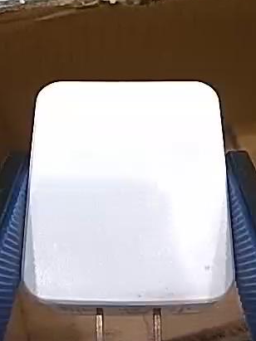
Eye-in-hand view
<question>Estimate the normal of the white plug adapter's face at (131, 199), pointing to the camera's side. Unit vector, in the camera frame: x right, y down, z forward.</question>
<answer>[0.01, -0.38, -0.93]</answer>
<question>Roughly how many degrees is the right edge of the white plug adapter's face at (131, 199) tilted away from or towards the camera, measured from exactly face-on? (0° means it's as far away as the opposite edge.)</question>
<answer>Away from the camera by 1 degree</answer>
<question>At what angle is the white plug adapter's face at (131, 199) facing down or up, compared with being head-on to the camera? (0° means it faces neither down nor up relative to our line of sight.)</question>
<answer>Up by 19 degrees</answer>
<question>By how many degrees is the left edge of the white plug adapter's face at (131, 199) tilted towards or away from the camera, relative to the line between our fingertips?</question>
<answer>0 degrees</answer>
